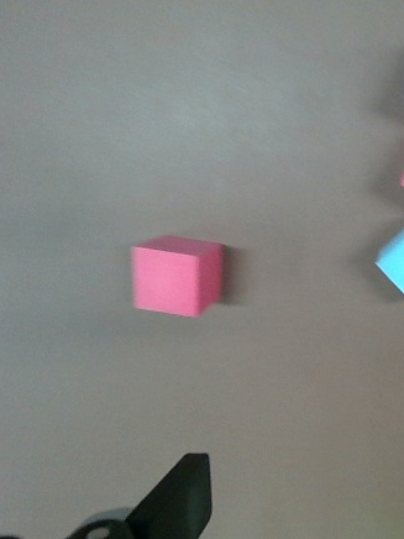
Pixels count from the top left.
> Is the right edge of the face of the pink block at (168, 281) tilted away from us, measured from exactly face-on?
no
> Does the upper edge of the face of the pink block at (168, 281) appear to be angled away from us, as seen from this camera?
no
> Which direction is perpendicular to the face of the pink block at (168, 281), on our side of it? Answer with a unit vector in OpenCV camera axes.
(-0.39, 0.25, -0.88)
